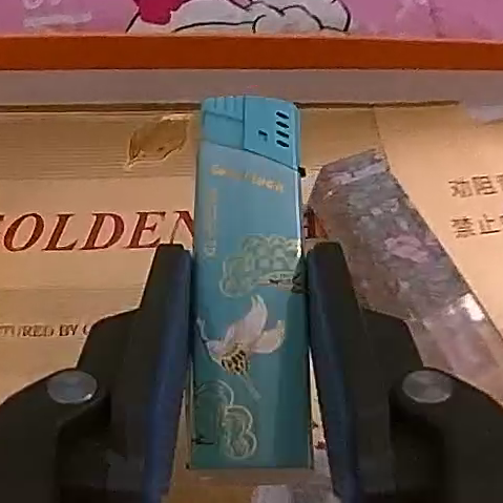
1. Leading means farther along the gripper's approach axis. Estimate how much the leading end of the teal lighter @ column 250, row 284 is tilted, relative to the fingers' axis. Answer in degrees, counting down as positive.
-37
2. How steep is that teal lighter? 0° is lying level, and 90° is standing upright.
0 degrees
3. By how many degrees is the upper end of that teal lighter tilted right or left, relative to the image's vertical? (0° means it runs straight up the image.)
left by 1 degree
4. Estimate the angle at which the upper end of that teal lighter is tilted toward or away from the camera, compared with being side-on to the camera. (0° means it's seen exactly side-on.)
away by 23 degrees
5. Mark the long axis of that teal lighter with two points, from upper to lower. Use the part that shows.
column 248, row 96 and column 253, row 470
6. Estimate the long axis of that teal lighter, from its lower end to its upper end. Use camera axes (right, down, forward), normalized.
[-0.01, -0.91, 0.40]
